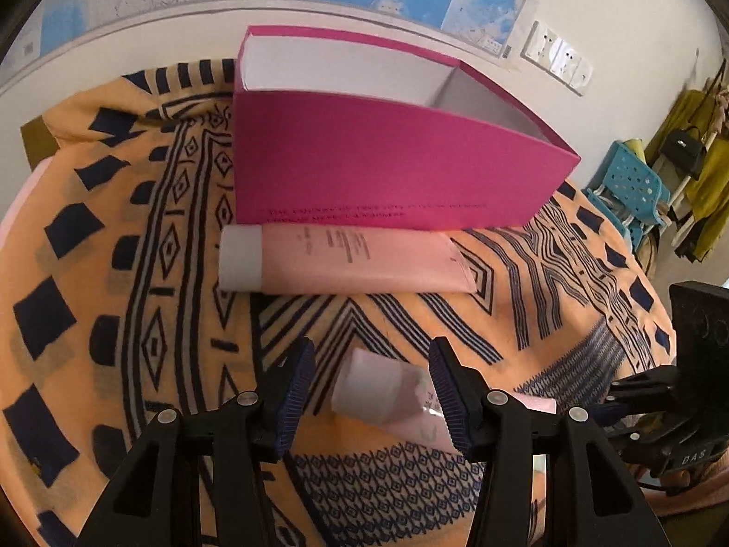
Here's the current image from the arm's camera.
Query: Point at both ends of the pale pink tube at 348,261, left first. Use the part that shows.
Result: 219,258 and 477,264
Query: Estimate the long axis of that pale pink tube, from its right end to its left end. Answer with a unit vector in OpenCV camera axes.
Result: x=-0.89, y=0.00, z=-0.45
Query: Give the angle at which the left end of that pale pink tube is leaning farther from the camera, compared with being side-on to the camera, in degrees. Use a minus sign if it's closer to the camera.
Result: -29
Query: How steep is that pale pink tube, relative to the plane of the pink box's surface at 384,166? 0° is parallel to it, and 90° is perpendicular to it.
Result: 4 degrees
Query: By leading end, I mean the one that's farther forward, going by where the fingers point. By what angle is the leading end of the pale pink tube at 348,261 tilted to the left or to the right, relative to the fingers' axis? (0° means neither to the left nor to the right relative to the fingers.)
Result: Right by 64 degrees
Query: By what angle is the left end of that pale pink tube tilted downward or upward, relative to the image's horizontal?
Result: Up by 1 degree
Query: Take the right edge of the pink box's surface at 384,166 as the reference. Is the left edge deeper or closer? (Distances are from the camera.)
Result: Closer
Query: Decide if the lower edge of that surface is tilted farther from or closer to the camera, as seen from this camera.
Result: Farther
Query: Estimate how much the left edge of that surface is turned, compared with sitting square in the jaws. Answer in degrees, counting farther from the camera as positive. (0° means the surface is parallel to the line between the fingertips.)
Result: -18
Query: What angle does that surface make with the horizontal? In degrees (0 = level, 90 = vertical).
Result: 87 degrees
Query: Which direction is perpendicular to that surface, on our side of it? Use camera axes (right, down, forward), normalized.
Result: x=0.30, y=0.83, z=-0.47
